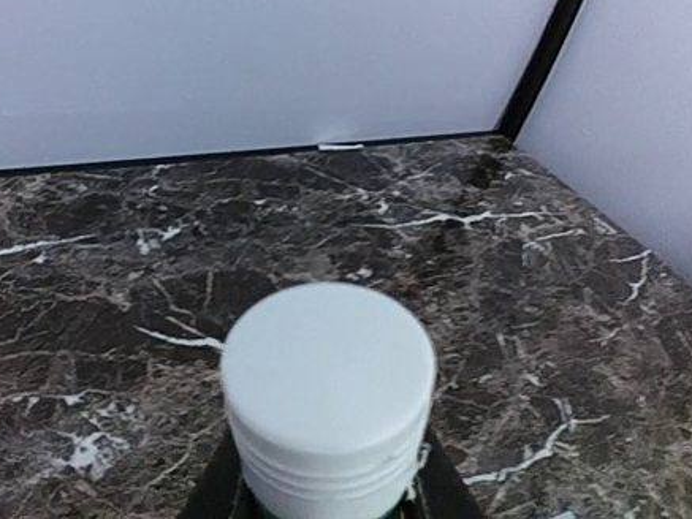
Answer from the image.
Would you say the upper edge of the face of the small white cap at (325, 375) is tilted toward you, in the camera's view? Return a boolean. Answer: false
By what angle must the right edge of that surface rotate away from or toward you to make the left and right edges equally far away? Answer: 0°
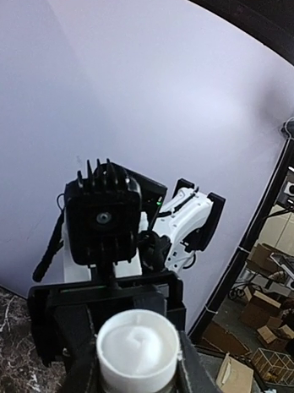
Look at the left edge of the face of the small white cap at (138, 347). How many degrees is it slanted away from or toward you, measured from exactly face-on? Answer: toward by 2°
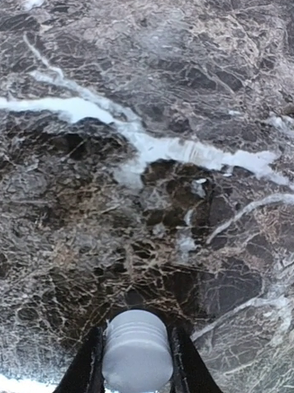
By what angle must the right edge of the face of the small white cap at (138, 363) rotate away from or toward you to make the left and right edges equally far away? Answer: turn it toward me by 2°
